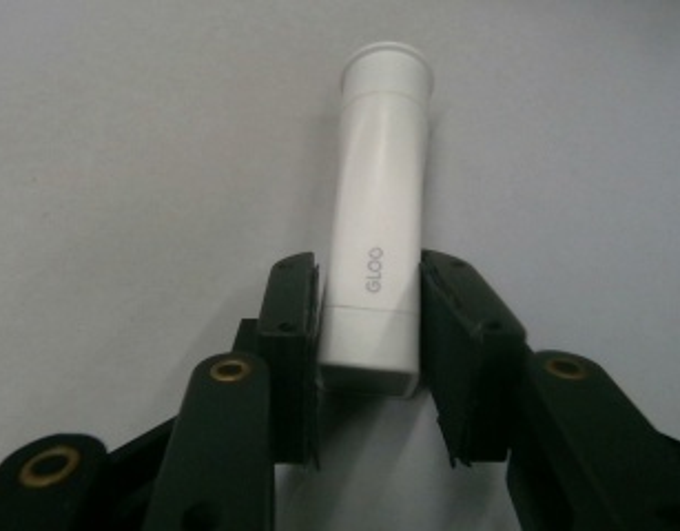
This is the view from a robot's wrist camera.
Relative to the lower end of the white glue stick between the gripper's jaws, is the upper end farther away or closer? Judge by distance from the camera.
Farther away.
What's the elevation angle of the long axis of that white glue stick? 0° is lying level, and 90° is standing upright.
7 deg.
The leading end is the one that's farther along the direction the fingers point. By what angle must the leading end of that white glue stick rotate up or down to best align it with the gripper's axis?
Turn it down by 48 deg.
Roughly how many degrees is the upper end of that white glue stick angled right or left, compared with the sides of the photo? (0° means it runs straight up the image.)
Right by 3 deg.
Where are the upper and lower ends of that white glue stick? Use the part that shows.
[386, 43] and [369, 393]
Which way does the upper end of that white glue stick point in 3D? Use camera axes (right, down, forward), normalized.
[0.07, -0.91, 0.41]
